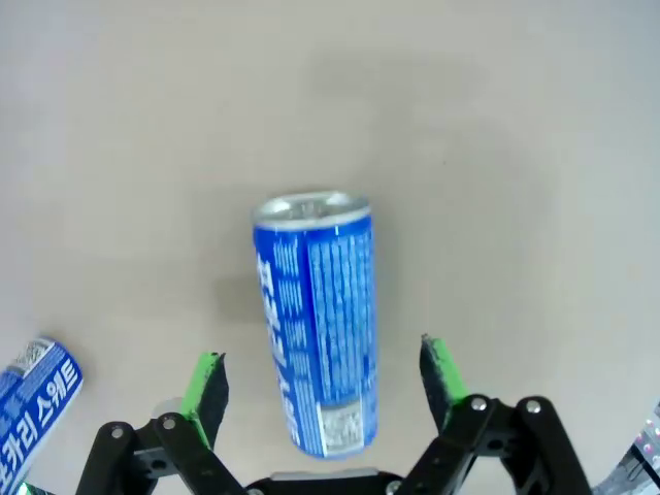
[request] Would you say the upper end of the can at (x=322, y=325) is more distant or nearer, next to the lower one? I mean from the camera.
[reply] Nearer.
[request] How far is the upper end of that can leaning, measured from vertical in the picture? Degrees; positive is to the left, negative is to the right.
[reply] 8
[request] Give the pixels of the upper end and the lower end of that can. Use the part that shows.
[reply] (x=304, y=193) and (x=342, y=457)
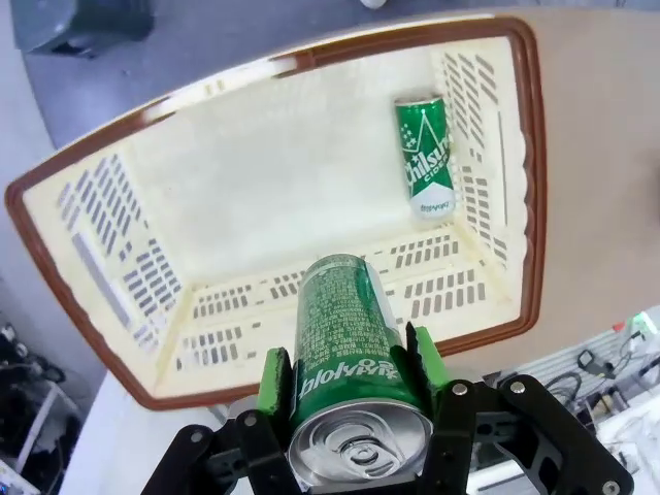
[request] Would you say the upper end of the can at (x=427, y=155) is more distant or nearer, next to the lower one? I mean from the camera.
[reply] Nearer.
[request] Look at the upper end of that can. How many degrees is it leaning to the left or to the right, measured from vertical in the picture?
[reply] 6° to the left.
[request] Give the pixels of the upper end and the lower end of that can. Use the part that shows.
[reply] (x=419, y=93) and (x=433, y=218)
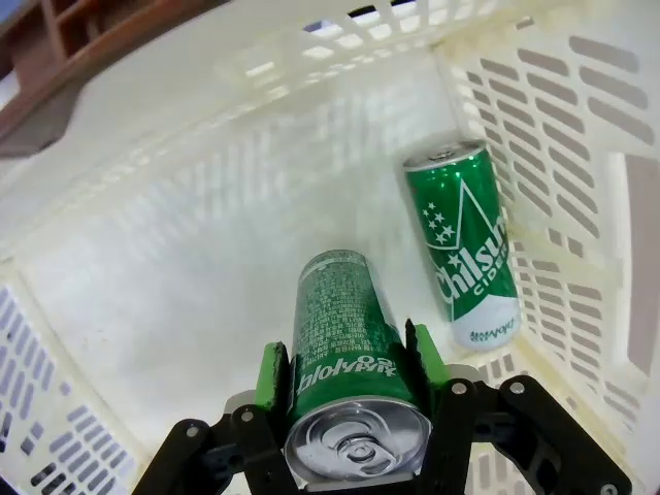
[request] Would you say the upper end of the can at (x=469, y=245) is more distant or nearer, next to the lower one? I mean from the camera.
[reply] Nearer.
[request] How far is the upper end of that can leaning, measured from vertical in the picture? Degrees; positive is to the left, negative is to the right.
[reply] 13
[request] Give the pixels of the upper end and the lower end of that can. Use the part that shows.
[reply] (x=442, y=143) and (x=489, y=349)
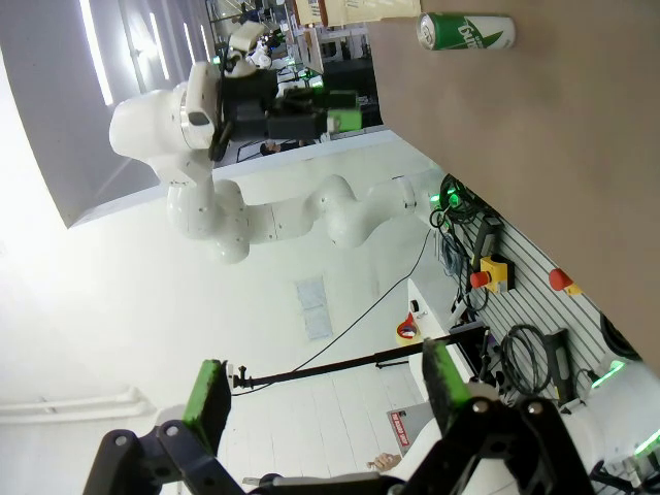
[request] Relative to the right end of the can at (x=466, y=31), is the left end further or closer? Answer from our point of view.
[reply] Closer.
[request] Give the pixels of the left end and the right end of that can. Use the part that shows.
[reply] (x=416, y=31) and (x=514, y=34)
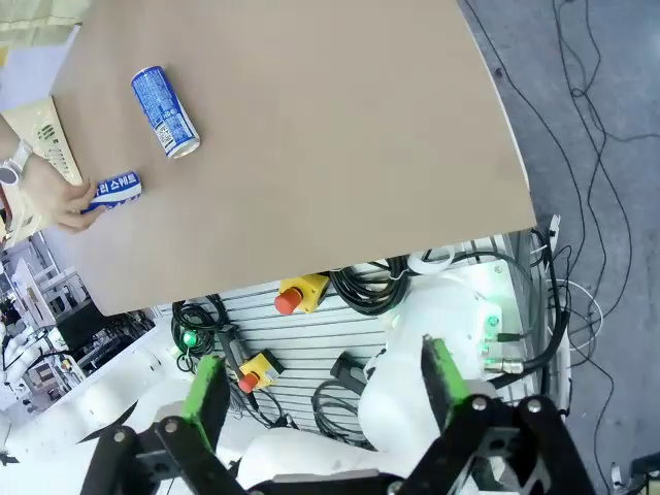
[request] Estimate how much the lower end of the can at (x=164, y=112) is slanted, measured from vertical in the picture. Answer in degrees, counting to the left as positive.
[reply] -26
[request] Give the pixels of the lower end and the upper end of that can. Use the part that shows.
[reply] (x=186, y=155) and (x=143, y=69)
